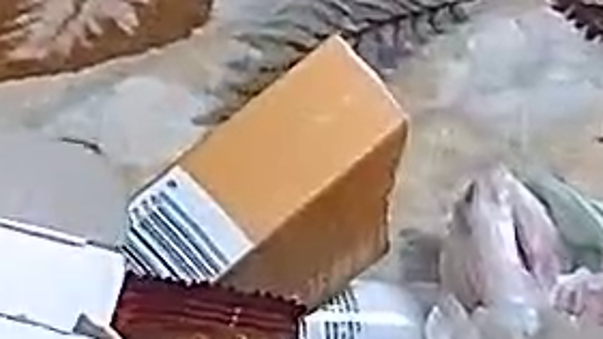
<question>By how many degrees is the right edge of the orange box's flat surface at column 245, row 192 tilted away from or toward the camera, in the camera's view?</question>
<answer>away by 10°</answer>
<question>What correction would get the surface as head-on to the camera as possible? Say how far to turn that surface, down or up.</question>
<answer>turn it down by 25°</answer>
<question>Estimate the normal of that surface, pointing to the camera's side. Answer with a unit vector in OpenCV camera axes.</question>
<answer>x=0.20, y=-0.44, z=-0.88</answer>
